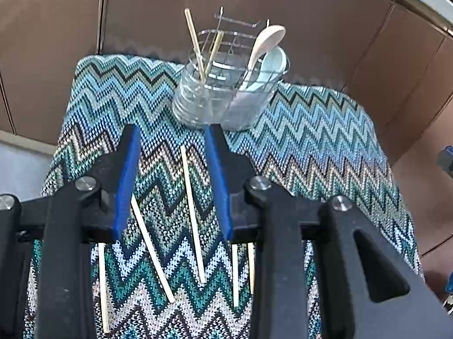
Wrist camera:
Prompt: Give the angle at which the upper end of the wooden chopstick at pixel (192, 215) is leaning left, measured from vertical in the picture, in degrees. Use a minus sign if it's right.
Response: 9

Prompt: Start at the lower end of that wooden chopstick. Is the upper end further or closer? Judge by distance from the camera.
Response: further

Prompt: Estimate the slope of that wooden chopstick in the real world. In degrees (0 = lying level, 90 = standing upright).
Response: 1°

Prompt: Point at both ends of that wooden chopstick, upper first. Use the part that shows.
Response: (182, 144) and (203, 284)

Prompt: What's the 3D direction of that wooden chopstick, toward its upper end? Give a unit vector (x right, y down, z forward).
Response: [-0.22, -0.88, 0.42]

